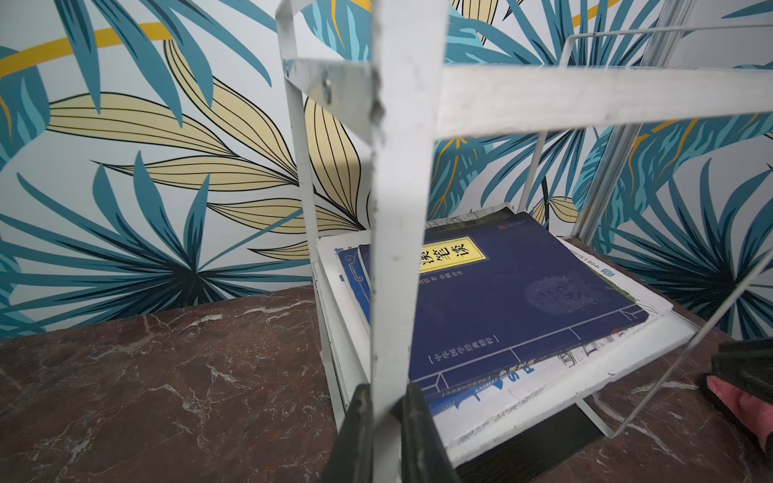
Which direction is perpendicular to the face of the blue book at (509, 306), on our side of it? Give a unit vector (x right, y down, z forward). (0.04, -0.79, -0.61)
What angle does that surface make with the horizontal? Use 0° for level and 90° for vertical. 5 degrees
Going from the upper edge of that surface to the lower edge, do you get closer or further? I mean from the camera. closer
